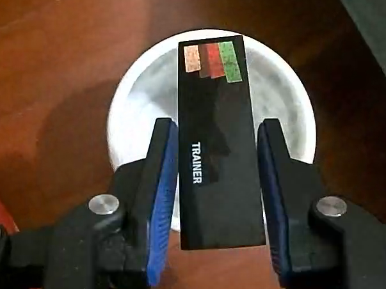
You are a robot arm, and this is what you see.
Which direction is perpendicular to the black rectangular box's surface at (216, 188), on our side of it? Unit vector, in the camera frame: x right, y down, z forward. x=-0.12, y=-0.25, z=-0.96
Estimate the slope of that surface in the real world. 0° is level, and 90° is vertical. 19°
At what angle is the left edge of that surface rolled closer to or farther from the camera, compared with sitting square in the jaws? Farther by 4°
